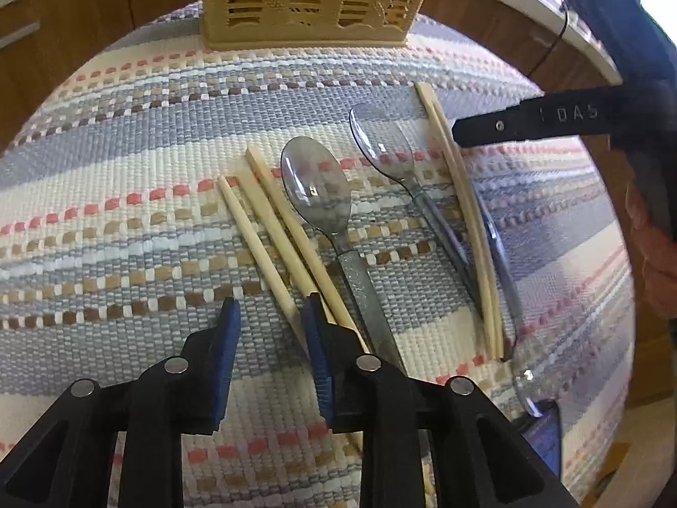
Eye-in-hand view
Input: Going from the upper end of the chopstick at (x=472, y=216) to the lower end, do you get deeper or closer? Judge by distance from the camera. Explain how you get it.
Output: Ends: lower (x=496, y=360); upper (x=420, y=80)
Axis, upper to lower (right, down, forward): x=0.07, y=0.94, z=-0.34
Result: Closer.
